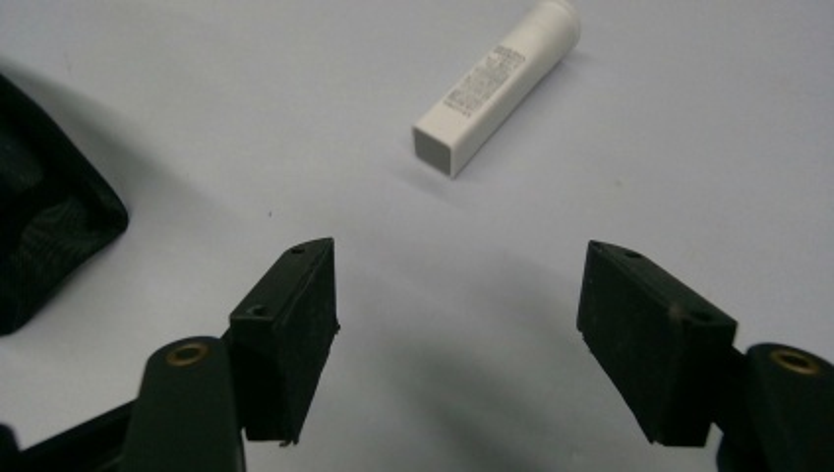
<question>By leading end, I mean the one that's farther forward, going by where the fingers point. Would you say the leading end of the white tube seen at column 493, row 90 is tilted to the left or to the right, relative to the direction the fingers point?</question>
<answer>Right</answer>
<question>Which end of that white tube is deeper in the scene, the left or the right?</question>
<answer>Right</answer>
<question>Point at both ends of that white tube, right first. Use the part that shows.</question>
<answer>column 574, row 9 and column 423, row 159</answer>
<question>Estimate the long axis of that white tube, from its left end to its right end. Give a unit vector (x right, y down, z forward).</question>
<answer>[0.64, -0.69, 0.32]</answer>
